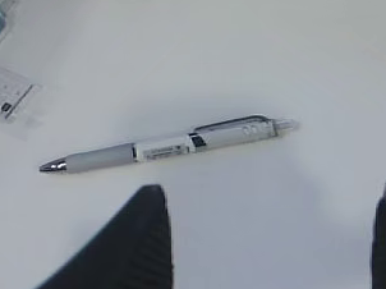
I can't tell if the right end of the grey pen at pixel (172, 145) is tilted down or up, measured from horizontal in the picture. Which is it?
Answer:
Up.
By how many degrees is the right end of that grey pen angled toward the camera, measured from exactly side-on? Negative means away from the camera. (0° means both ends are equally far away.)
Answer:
5
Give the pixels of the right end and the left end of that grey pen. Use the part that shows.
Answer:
(295, 120) and (40, 171)
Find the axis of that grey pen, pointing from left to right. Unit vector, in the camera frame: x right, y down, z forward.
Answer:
(0.98, -0.19, -0.06)
